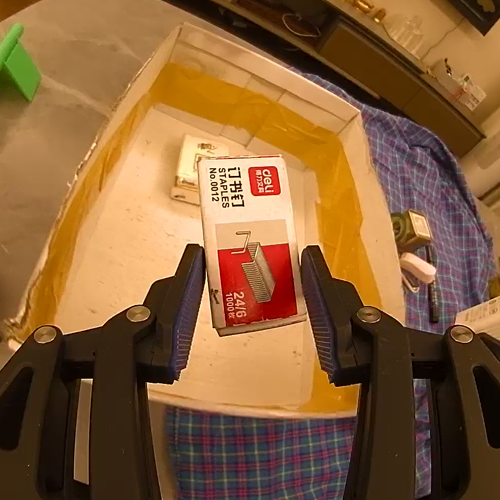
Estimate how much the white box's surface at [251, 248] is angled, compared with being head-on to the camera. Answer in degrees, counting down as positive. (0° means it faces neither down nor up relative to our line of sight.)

-7

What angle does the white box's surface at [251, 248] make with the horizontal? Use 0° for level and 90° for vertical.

23 degrees

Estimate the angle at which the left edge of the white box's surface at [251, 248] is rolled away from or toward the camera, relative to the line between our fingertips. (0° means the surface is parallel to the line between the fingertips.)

12 degrees toward the camera

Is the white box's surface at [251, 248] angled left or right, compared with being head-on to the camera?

right

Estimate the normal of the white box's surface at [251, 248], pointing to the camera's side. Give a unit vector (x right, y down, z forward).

x=0.21, y=-0.11, z=-0.97

